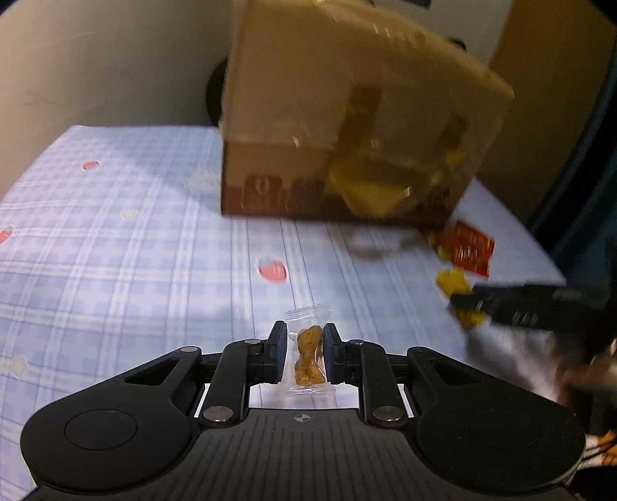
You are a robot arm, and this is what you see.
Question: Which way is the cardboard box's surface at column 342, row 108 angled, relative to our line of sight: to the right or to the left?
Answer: right

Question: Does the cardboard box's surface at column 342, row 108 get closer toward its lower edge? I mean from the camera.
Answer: nope

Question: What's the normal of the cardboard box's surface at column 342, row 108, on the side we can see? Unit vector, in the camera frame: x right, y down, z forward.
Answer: x=0.20, y=0.74, z=-0.64

